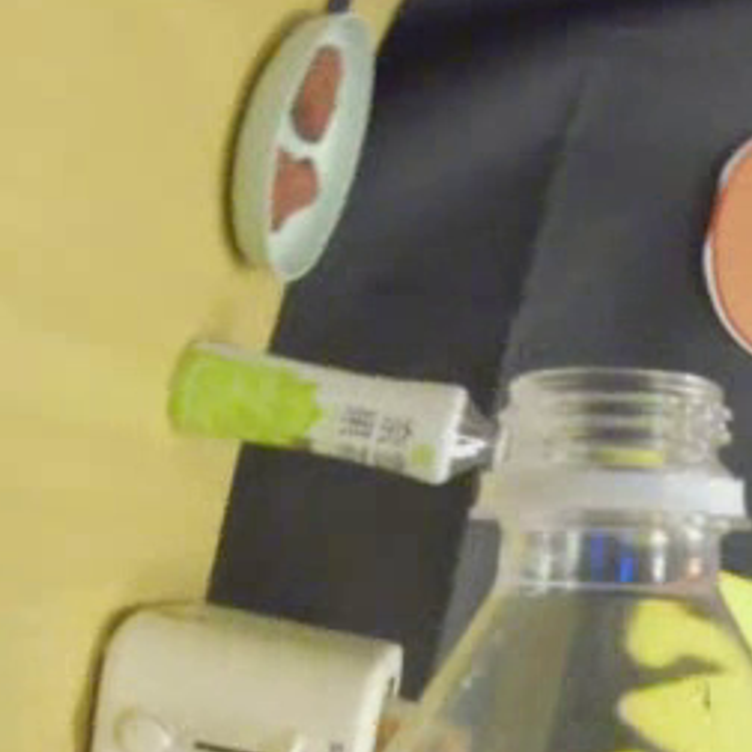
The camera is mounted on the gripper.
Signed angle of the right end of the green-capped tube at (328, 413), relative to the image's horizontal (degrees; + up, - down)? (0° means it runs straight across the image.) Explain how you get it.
Ends: right (488, 448); left (169, 382)
Result: -12
